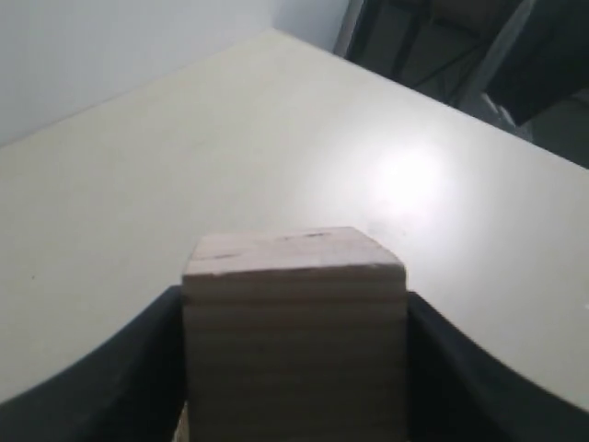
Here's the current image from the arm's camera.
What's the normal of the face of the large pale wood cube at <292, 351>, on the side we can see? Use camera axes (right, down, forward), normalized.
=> (0.11, 0.14, -0.98)
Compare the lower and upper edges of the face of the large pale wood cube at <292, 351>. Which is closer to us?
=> the upper edge
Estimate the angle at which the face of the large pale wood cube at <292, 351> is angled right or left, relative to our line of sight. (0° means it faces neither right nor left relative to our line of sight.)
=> right by 7 degrees
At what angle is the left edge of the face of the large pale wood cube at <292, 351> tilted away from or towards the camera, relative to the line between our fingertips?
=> towards the camera by 6 degrees
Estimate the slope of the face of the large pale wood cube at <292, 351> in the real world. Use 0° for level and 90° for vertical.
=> 54 degrees
